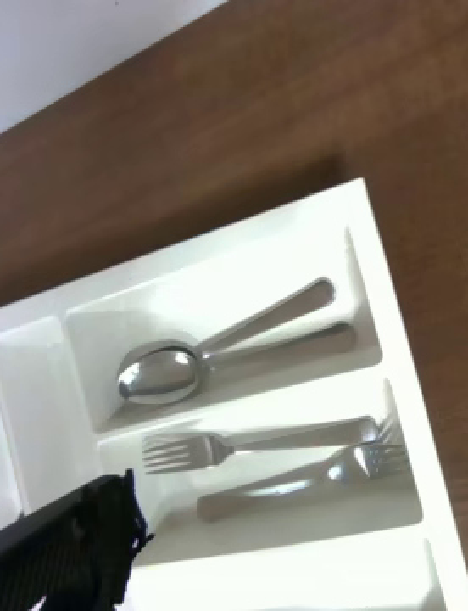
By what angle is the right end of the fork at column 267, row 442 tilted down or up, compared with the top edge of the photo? Up by 8°.
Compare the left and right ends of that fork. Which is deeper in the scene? Left.
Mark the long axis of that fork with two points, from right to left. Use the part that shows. column 378, row 427 and column 144, row 459
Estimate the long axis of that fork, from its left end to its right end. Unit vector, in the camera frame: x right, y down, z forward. x=0.85, y=-0.18, z=-0.49
